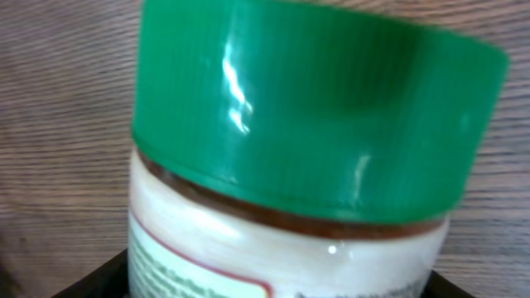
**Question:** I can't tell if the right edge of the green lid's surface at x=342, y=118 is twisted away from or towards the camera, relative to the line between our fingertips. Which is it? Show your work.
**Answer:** Normal (right, down, forward): x=-0.16, y=0.24, z=-0.96
Line between the fingertips: x=1.00, y=0.01, z=0.00
Result: towards

